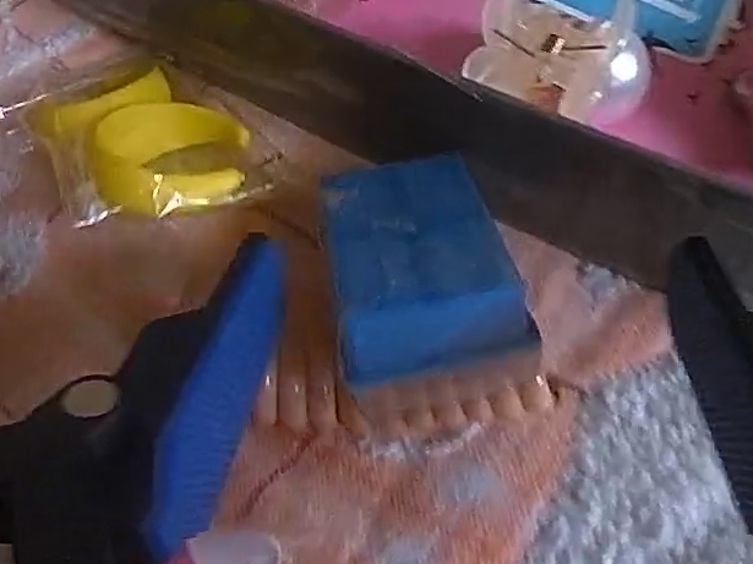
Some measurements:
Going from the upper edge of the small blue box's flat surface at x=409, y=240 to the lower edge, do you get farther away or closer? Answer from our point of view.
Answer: closer
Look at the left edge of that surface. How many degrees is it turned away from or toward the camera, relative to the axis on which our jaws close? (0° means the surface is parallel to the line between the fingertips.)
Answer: away by 6°
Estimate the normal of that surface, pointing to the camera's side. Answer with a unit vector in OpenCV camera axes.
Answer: (-0.18, -0.67, -0.72)
